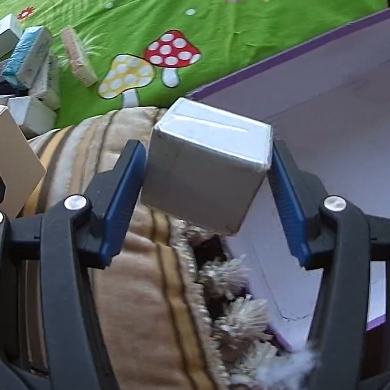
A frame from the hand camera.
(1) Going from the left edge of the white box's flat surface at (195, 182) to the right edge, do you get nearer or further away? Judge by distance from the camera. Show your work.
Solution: Normal (right, down, forward): (-0.30, 0.57, -0.77)
Result: nearer
